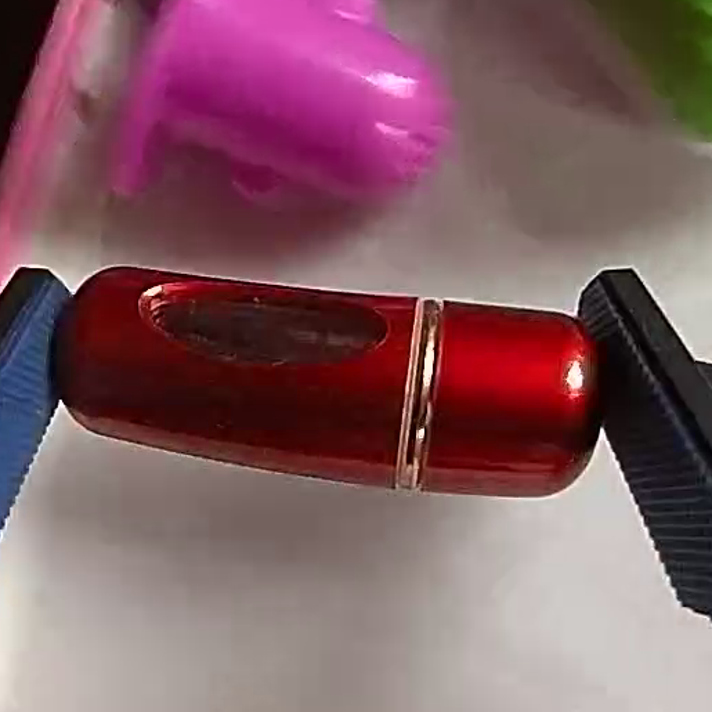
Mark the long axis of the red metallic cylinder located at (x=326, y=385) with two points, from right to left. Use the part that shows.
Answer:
(x=599, y=413) and (x=56, y=334)
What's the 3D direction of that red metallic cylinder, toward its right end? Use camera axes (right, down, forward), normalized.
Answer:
[0.99, 0.14, -0.07]
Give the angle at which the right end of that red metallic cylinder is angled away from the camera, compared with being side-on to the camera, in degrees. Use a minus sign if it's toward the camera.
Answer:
-6
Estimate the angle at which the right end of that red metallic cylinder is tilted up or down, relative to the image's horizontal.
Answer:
8 degrees down
